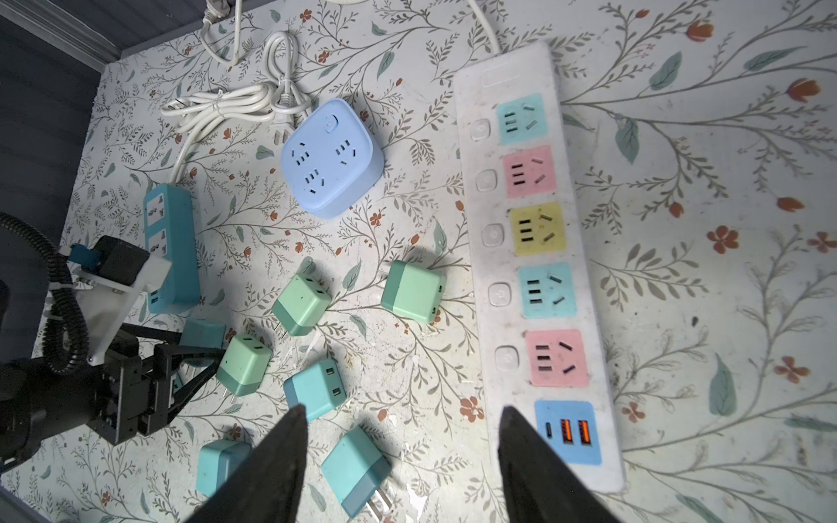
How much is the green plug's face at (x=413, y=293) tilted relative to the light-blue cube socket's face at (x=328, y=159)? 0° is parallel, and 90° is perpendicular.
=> 4°.
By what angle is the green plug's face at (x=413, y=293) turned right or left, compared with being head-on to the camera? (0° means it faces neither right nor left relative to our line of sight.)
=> 16° left.
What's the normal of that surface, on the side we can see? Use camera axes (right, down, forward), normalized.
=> (-0.26, -0.13, -0.96)
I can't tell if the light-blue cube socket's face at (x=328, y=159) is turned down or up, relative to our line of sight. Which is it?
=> Up.
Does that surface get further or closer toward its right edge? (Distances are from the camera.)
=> Closer.
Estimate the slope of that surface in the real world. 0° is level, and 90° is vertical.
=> 0°.
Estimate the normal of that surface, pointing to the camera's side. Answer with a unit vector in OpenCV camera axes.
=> (-0.32, -0.15, -0.94)
